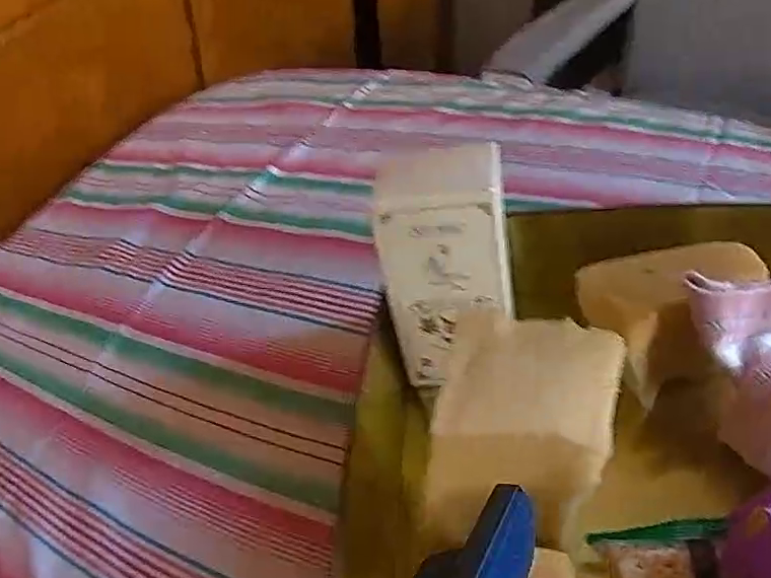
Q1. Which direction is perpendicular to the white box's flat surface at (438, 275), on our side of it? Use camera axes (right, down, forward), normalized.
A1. x=-0.15, y=0.55, z=-0.82

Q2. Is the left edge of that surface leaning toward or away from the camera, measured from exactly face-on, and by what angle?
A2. Away by 6 deg.

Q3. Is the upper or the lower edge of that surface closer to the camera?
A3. Upper.

